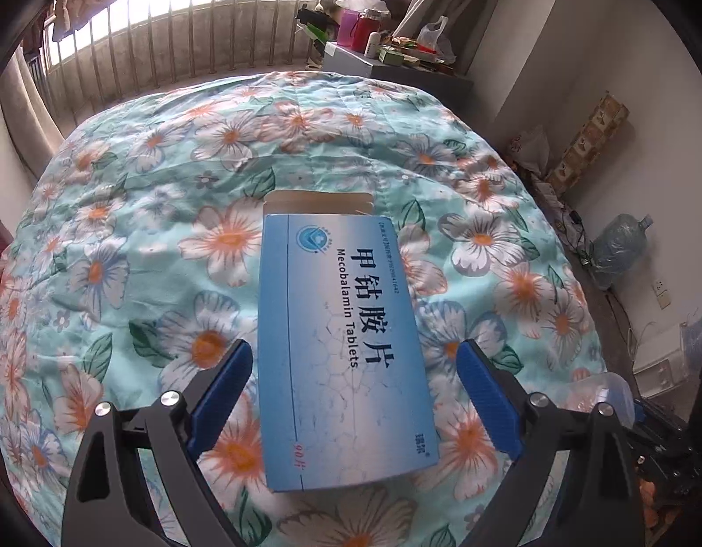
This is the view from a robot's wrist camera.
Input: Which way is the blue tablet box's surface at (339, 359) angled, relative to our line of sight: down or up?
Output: Up
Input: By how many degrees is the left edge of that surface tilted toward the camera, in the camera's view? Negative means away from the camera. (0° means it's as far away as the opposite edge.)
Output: 7
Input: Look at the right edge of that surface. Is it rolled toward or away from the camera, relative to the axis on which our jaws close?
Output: Away
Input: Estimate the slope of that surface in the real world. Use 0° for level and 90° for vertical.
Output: 3°
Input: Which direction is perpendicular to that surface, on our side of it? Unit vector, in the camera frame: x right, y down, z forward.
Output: (0.16, -0.49, -0.86)
